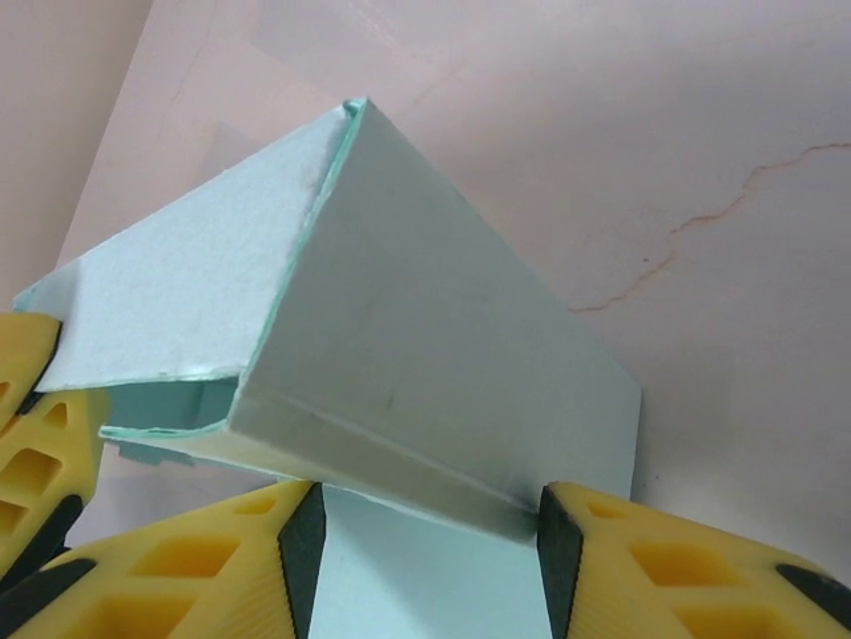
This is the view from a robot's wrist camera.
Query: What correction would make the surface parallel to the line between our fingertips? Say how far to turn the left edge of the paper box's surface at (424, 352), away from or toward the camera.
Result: turn it 45° away from the camera
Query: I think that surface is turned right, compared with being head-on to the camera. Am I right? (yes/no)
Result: yes
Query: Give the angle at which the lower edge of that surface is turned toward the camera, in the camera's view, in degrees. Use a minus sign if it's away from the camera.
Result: 1
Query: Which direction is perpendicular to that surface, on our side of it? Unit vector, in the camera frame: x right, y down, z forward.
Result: [0.70, -0.06, -0.71]
